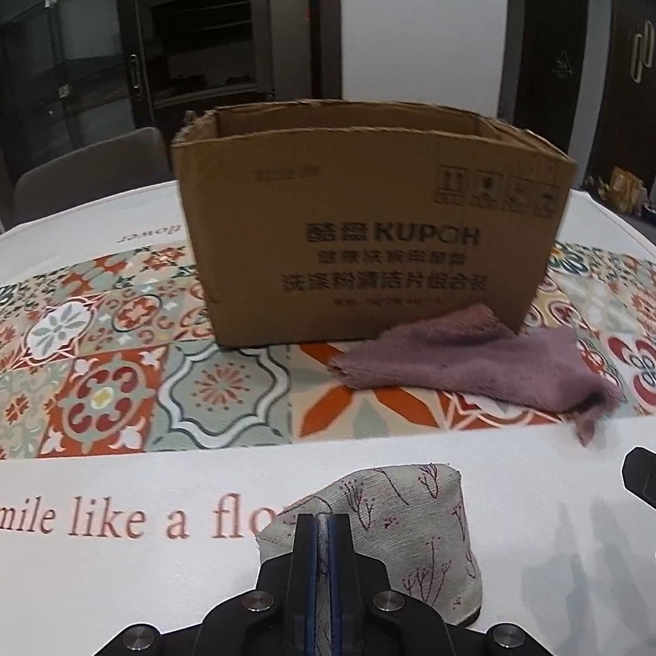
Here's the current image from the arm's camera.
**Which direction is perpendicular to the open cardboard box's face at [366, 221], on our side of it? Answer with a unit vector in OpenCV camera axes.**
x=0.08, y=0.66, z=-0.75

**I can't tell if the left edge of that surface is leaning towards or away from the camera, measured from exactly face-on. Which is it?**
towards the camera

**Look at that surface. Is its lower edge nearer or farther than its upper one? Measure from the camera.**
farther

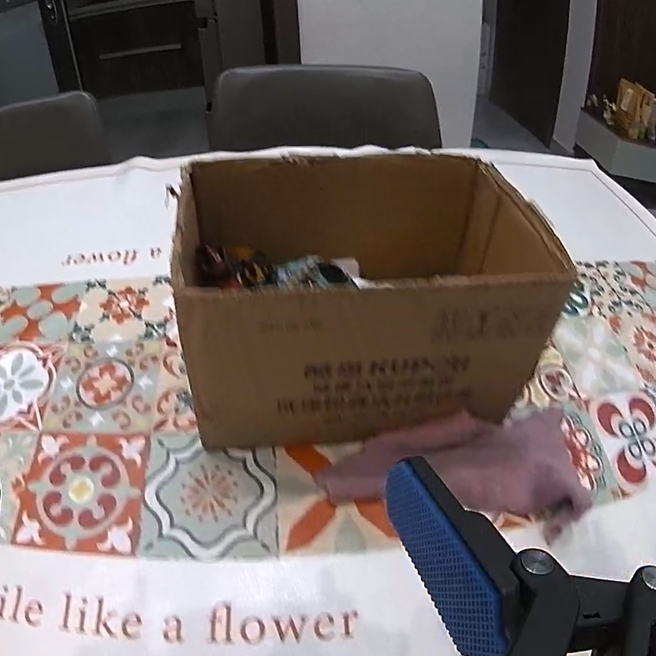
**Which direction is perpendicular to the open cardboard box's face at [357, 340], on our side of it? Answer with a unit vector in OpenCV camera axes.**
x=0.14, y=0.72, z=-0.68

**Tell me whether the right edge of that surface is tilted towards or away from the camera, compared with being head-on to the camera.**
away from the camera

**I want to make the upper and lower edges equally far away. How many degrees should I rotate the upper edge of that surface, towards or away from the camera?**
turn it away from the camera by 49 degrees

